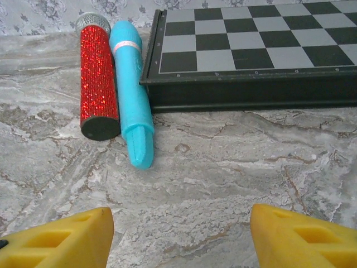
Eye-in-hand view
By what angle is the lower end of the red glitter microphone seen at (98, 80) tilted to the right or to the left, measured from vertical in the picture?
Right by 4 deg.
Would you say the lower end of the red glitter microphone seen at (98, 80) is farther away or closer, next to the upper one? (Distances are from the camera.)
Closer.
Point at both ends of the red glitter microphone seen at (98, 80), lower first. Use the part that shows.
(103, 140) and (93, 12)
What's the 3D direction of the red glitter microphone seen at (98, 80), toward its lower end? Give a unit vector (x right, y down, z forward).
(0.26, 0.77, -0.58)
